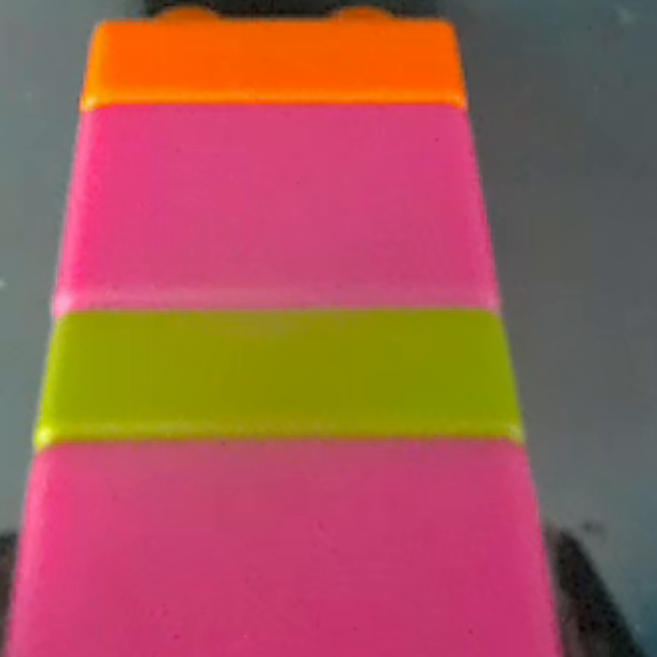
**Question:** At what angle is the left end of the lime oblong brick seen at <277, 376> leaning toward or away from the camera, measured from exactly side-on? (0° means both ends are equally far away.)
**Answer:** toward the camera by 3 degrees

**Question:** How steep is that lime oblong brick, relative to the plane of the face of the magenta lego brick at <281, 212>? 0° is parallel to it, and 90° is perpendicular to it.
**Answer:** 1 degree

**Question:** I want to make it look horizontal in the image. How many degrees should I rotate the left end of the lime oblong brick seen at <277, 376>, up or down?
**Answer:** 0 degrees

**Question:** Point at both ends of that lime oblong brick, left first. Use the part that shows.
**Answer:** <38, 378> and <518, 374>

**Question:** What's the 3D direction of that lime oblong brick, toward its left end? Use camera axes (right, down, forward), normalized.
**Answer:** x=-1.00, y=0.02, z=-0.09

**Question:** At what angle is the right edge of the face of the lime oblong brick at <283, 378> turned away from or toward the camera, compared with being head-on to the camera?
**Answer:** away from the camera by 3 degrees

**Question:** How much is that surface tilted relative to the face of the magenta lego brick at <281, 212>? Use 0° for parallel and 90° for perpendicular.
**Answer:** 0 degrees

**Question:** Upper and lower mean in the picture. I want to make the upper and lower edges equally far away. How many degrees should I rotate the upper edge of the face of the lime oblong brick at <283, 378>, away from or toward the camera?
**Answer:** turn it toward the camera by 39 degrees

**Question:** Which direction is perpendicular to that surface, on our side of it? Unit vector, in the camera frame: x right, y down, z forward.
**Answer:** x=0.06, y=-0.65, z=-0.75

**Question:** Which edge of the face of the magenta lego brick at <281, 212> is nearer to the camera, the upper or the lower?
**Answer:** the lower edge

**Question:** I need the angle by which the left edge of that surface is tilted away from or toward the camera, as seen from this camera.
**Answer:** toward the camera by 4 degrees

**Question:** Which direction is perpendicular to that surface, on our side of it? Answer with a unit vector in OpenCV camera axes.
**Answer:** x=0.07, y=-0.65, z=-0.76

